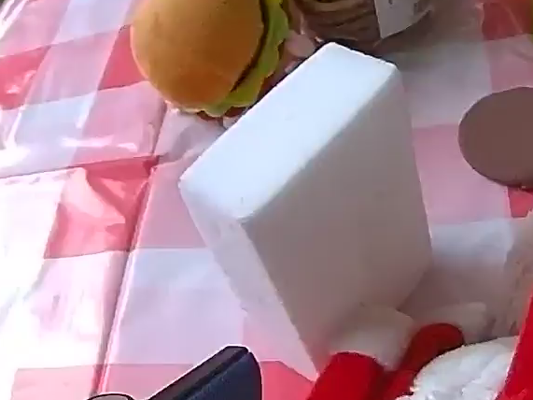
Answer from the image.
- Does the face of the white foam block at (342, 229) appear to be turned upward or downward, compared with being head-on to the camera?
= downward
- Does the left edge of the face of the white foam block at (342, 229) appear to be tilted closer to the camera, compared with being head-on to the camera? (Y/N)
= Y
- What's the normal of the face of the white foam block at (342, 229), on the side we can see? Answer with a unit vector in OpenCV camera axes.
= x=0.68, y=0.37, z=-0.63
